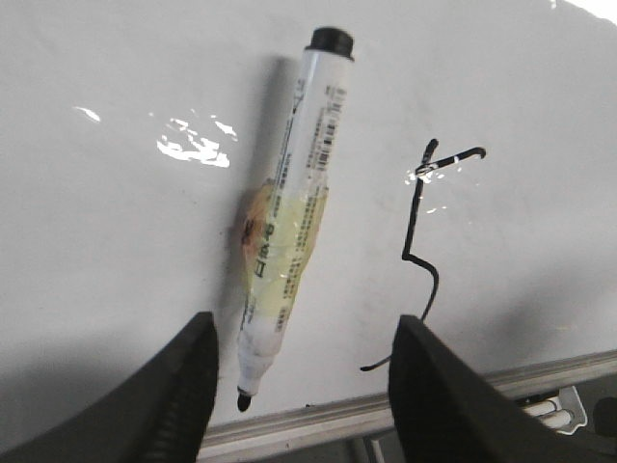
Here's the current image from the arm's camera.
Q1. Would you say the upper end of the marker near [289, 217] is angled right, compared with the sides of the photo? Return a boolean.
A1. True

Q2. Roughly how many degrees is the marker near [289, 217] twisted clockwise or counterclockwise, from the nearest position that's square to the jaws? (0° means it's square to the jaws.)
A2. Clockwise by 11 degrees.

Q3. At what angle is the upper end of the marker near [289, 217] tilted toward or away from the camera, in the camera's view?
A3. Toward the camera by 15 degrees.

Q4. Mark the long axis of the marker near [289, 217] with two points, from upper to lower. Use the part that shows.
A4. [333, 28] and [243, 411]

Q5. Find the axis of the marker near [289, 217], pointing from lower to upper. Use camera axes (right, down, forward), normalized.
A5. [0.23, -0.94, -0.24]

